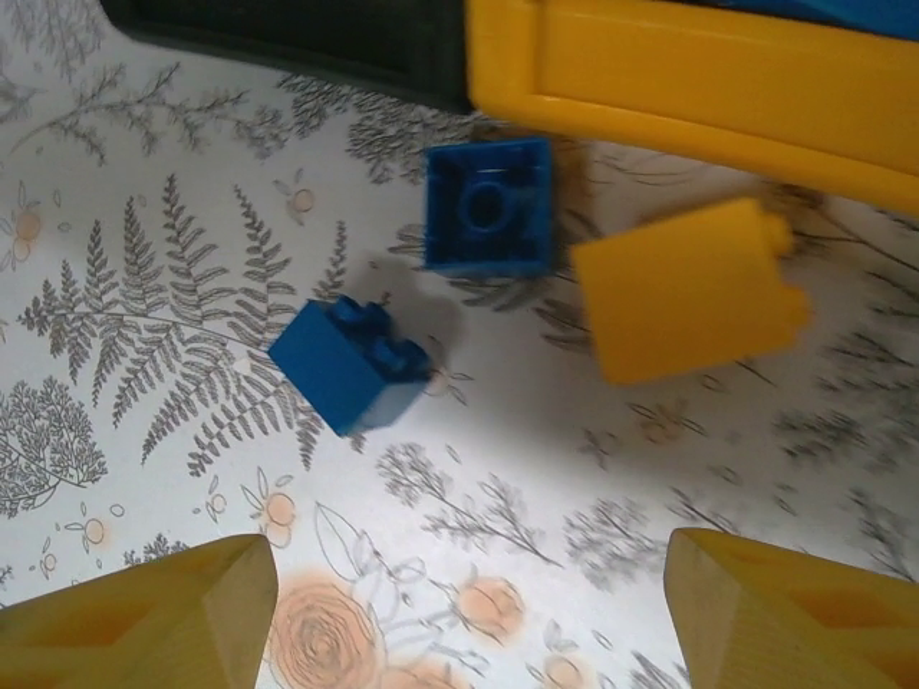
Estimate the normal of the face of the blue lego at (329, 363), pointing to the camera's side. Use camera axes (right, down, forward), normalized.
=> x=-0.24, y=-0.07, z=-0.97
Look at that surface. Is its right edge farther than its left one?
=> No
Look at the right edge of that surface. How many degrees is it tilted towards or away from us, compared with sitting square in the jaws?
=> Towards by 14 degrees
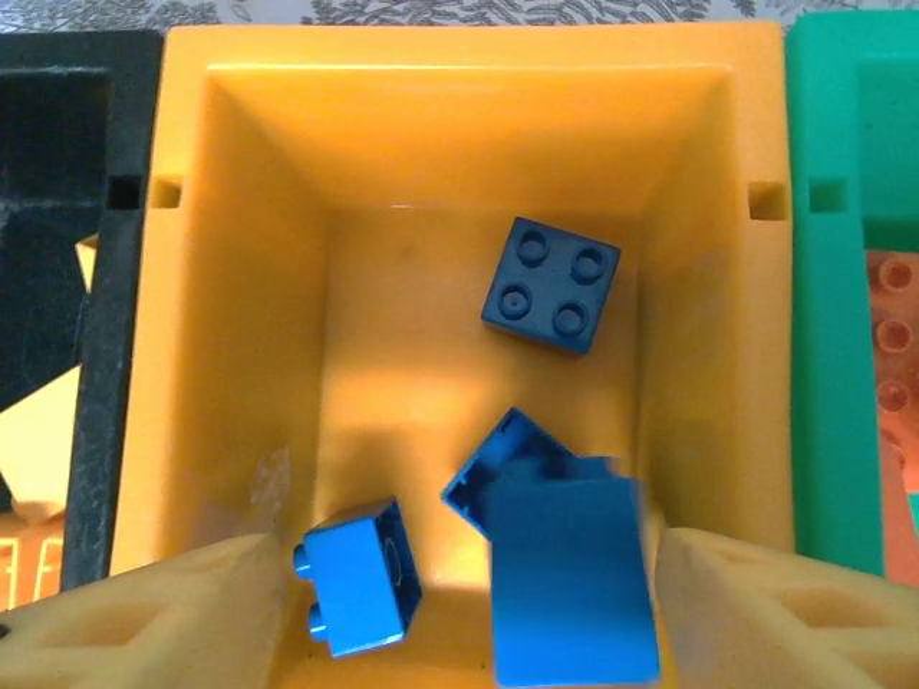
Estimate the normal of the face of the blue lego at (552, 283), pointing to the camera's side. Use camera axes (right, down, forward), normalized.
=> x=-0.10, y=-0.03, z=-0.99
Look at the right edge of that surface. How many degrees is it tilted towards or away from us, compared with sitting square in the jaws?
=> Towards by 5 degrees
